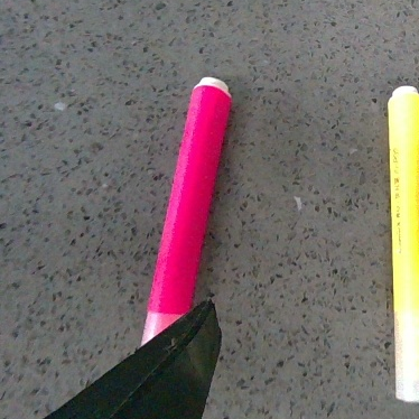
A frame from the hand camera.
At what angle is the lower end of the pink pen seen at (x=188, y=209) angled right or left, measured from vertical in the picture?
11 degrees left
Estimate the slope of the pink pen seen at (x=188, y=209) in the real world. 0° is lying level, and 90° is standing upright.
1 degree
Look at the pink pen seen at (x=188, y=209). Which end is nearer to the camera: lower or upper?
the lower end
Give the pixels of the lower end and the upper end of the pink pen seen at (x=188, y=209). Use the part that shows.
(x=162, y=345) and (x=214, y=78)
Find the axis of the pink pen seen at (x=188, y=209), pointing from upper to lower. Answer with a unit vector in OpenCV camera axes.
x=-0.17, y=0.97, z=-0.16
